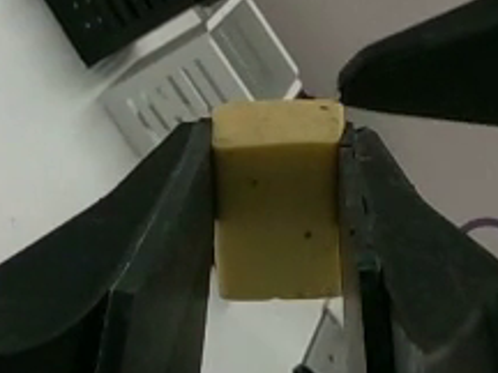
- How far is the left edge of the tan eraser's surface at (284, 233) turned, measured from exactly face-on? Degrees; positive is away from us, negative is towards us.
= -5
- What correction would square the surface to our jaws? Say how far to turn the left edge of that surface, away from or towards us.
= turn it 5° away from us
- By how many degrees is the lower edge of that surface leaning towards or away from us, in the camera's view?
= 38° away
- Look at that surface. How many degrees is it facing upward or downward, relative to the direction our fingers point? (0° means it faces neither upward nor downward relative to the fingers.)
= 25° up
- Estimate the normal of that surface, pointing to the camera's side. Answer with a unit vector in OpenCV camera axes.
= [0.04, 0.57, -0.82]
